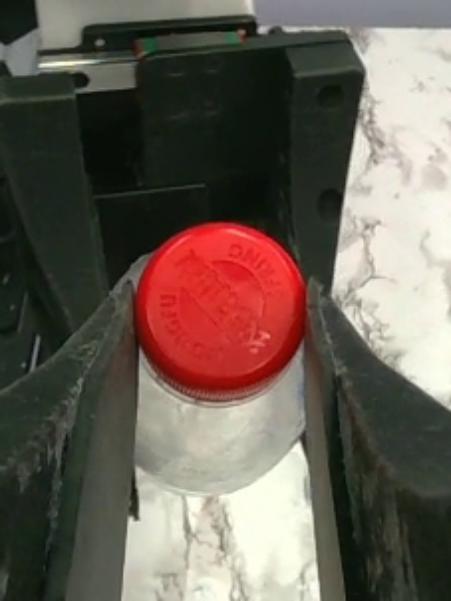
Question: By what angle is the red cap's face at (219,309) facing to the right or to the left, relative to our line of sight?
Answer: 2° right

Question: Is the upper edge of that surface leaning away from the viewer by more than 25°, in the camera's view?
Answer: No

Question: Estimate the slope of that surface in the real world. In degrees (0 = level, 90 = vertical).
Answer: 16°

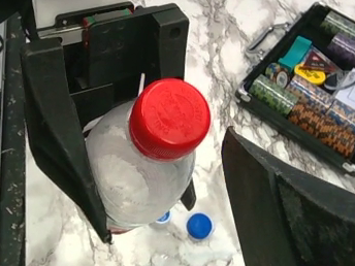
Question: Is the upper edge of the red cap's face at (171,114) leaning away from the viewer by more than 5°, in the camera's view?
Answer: Yes

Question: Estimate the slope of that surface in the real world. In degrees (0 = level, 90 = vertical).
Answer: 17°

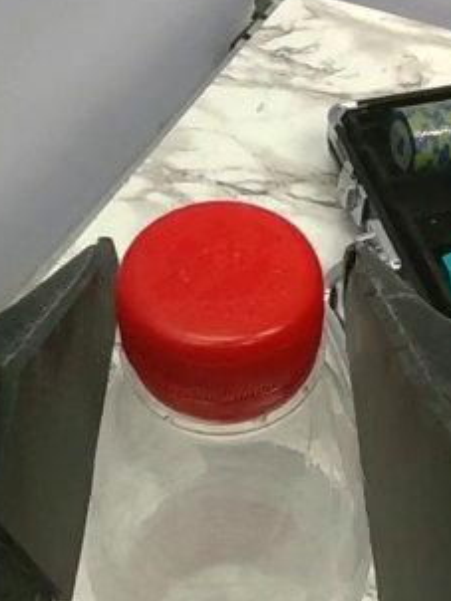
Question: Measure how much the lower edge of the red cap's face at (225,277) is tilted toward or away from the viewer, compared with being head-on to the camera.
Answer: 45° toward

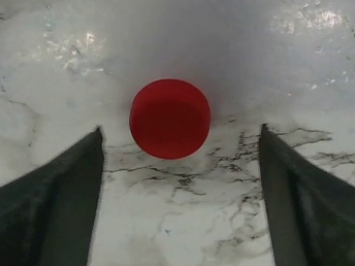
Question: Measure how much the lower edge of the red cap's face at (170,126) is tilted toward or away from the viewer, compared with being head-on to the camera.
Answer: 30° away

